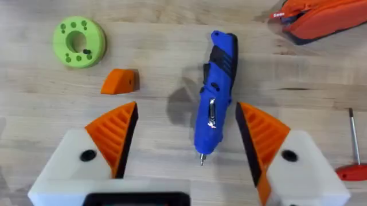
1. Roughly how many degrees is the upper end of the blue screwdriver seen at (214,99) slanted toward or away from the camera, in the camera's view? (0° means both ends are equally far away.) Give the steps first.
Ends: upper (228,32); lower (201,165)
Axis, lower to upper (right, down, forward): [0.19, -0.98, -0.06]
Result: 1 degree toward.
